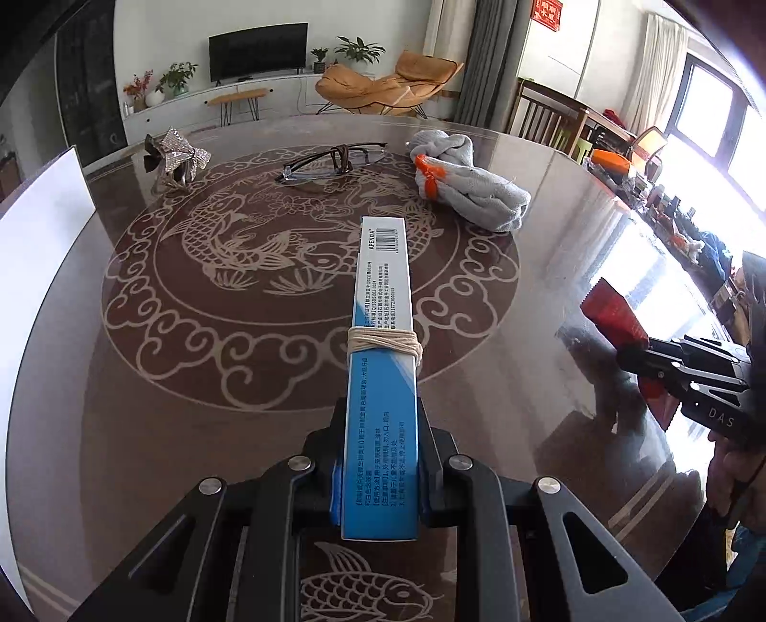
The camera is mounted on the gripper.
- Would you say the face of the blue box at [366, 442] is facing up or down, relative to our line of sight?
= Up
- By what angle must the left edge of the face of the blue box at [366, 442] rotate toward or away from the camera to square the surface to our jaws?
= Turn it 1 degree toward the camera
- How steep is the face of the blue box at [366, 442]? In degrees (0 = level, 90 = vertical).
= 6 degrees
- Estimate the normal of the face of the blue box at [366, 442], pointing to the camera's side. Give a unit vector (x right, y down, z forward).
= x=0.01, y=-0.64, z=-0.77
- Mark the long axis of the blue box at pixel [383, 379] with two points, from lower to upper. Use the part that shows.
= [380, 541] and [385, 216]
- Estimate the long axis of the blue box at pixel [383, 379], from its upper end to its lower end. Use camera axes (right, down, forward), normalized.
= x=-0.01, y=0.77, z=-0.64
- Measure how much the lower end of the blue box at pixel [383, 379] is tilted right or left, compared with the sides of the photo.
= 1 degree left
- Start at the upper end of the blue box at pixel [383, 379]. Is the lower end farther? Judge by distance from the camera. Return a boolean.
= False
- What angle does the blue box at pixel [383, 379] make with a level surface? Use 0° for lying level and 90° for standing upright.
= 0 degrees
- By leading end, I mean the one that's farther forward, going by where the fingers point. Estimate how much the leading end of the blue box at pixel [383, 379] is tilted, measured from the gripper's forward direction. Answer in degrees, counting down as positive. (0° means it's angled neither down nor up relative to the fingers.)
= -39
